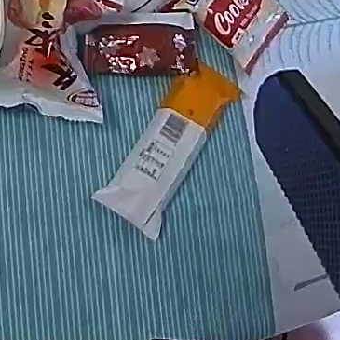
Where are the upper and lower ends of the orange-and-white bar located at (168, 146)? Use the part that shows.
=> (212, 68) and (120, 222)
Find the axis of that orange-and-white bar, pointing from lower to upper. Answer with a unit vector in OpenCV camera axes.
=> (0.48, -0.84, 0.26)
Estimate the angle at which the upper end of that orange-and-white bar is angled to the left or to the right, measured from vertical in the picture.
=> Right by 31°.
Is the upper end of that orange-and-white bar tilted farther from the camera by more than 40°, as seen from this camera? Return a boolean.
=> False
